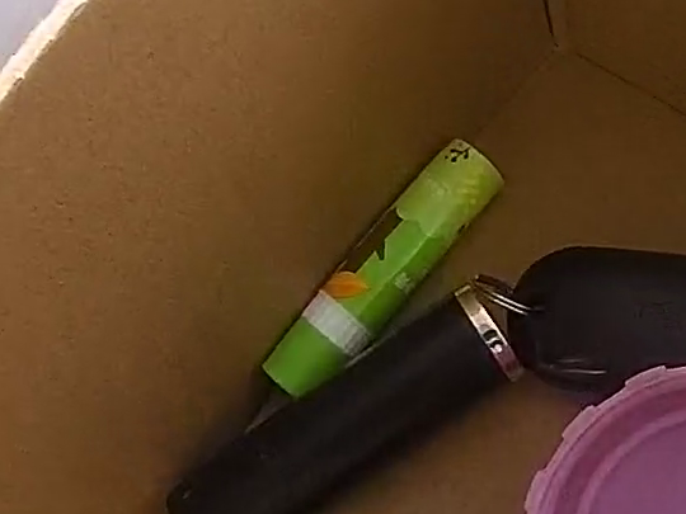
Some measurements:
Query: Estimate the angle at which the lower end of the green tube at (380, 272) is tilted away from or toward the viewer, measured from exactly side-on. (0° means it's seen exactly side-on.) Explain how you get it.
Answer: Ends: lower (281, 395); upper (483, 154)
Axis, upper to lower (right, down, forward): x=-0.65, y=0.76, z=-0.03
Result: 3 degrees toward the viewer
